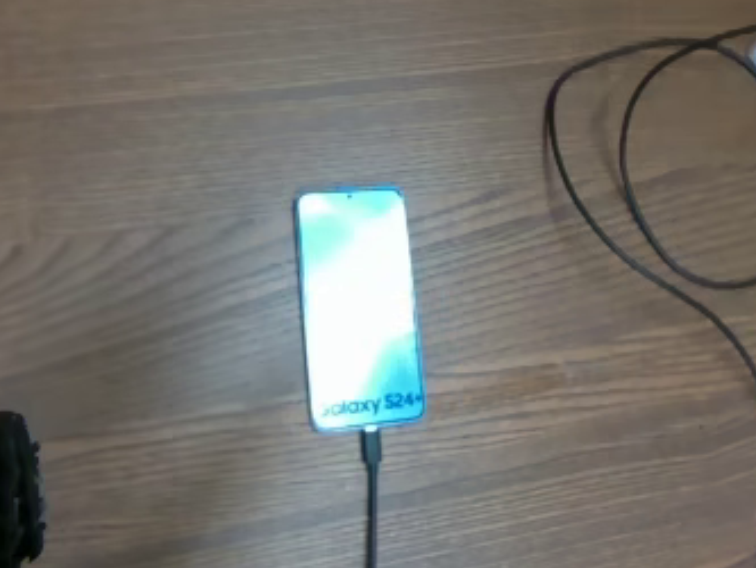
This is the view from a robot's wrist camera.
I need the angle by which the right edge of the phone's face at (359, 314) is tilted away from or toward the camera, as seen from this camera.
away from the camera by 10 degrees
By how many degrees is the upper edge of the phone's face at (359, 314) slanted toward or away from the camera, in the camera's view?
away from the camera by 5 degrees
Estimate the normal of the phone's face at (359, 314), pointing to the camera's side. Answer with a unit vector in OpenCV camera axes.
[0.19, -0.12, -0.97]
